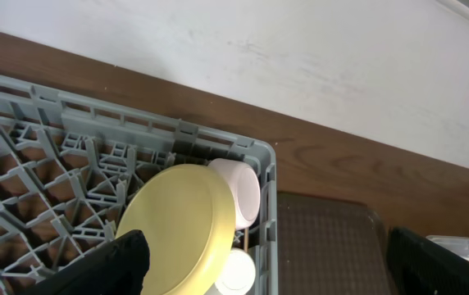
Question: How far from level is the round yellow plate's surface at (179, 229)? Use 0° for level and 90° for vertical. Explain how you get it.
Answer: Normal (right, down, forward): [-0.52, -0.47, -0.71]
Up: [0.32, -0.49, -0.81]
Result: 50 degrees.

